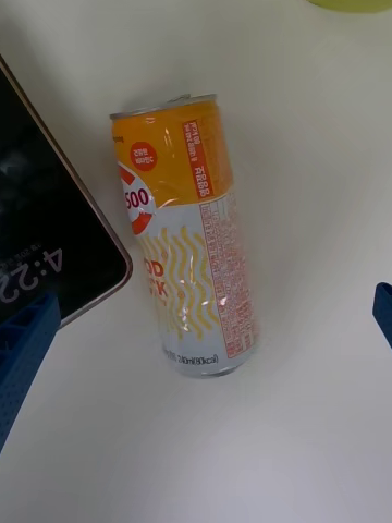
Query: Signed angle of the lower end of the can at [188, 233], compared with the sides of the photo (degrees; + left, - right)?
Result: -12
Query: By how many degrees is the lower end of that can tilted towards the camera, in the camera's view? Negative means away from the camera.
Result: -17
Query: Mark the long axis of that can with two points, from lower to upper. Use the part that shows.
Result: [219, 374] and [159, 100]
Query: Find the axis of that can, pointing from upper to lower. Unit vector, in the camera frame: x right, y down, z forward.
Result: x=0.21, y=0.92, z=0.33
